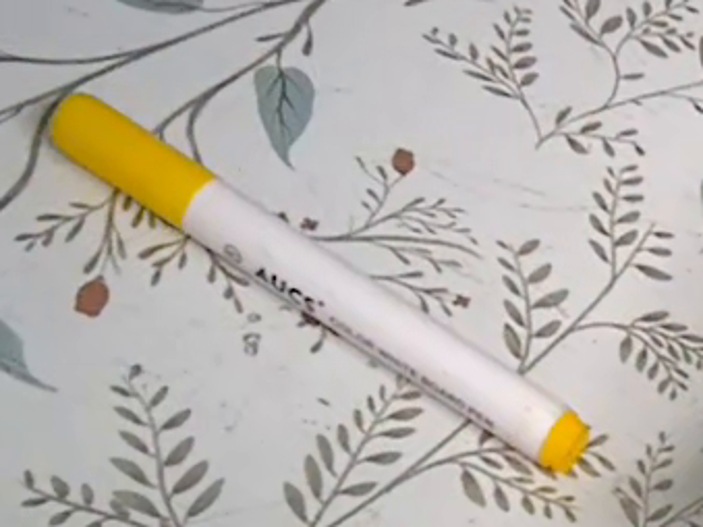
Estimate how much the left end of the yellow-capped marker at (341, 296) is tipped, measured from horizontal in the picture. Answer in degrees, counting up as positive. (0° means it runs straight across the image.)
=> 33
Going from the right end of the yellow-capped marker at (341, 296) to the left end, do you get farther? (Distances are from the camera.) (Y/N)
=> Y
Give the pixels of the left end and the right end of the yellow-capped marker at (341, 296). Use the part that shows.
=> (51, 111) and (585, 452)
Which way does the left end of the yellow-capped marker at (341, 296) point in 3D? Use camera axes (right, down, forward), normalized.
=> (-0.80, -0.50, 0.34)
